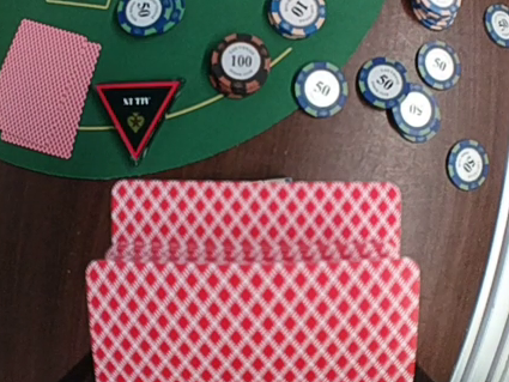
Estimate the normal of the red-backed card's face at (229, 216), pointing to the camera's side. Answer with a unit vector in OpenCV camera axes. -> x=-0.03, y=-0.10, z=-0.99
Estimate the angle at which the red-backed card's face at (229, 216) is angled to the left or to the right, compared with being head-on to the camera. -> left by 5°
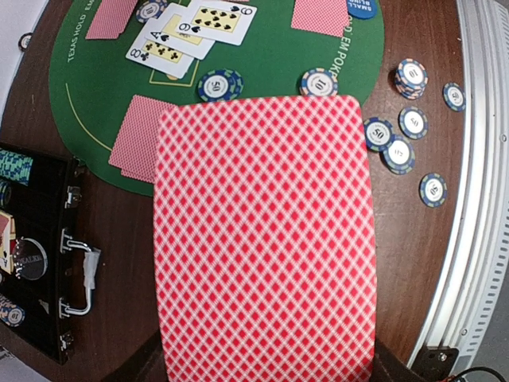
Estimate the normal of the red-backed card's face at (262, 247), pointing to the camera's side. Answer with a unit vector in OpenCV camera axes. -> x=-0.10, y=-0.11, z=-0.99
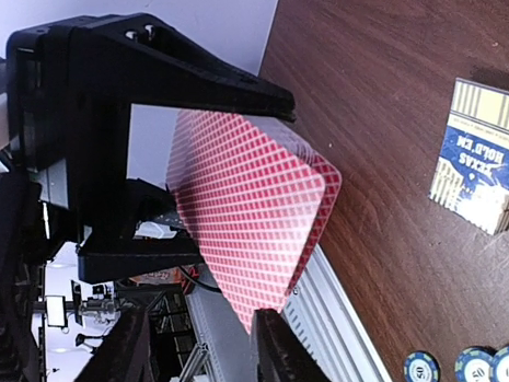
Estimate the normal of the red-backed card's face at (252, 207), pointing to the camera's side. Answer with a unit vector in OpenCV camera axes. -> x=-0.84, y=0.05, z=-0.54
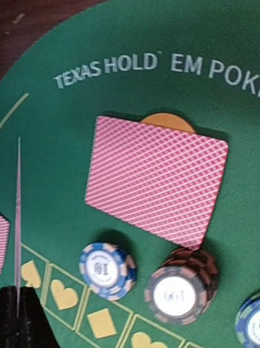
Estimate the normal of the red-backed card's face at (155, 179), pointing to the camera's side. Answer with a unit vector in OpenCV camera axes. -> x=-0.48, y=0.10, z=-0.87
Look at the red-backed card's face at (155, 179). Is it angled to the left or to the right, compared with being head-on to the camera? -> left
